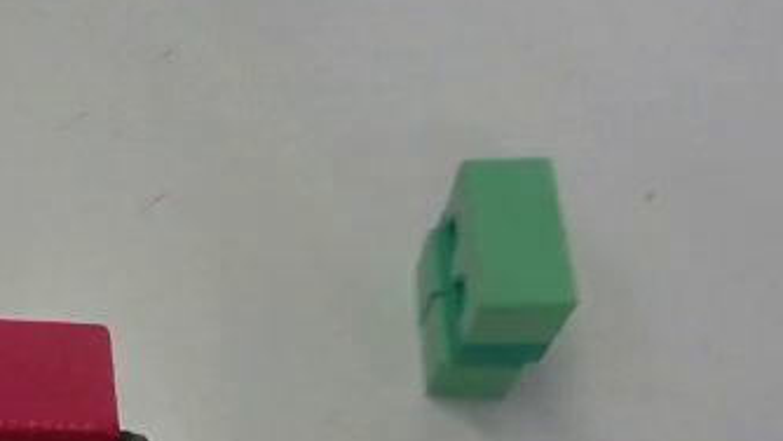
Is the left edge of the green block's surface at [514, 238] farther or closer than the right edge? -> Closer
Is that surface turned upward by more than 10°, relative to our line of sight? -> Yep
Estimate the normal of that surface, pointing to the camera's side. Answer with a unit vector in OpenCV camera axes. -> [0.08, -0.54, -0.83]
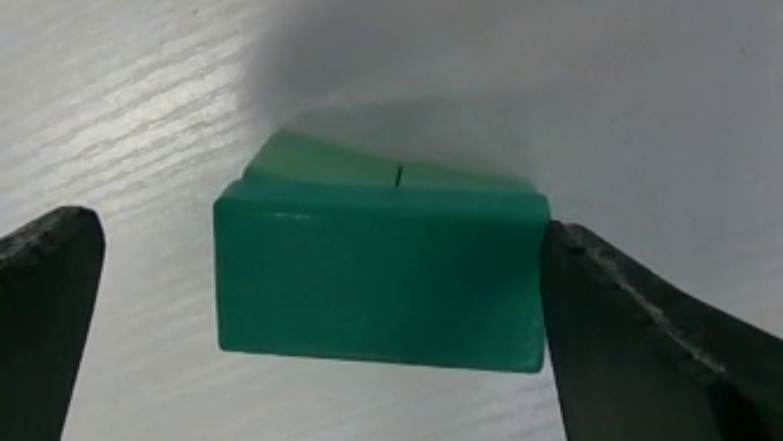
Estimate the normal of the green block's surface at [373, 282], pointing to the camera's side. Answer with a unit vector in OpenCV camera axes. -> [-0.07, 0.33, -0.94]
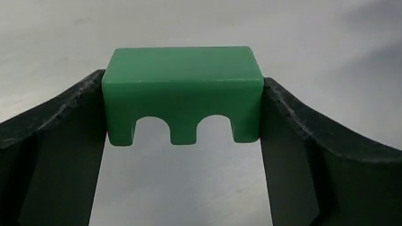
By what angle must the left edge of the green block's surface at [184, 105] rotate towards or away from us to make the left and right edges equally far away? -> 0°
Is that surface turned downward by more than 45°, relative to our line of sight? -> Nope
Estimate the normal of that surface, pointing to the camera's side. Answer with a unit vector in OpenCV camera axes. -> [0.04, 0.54, -0.84]
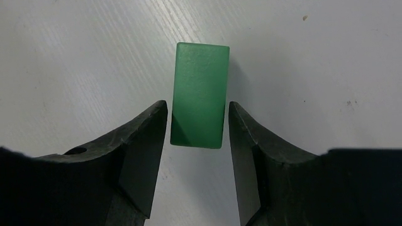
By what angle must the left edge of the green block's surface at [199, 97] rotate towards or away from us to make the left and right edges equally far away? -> Turn it 2° towards us
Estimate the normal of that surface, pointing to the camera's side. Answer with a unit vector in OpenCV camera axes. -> [-0.04, 0.19, -0.98]
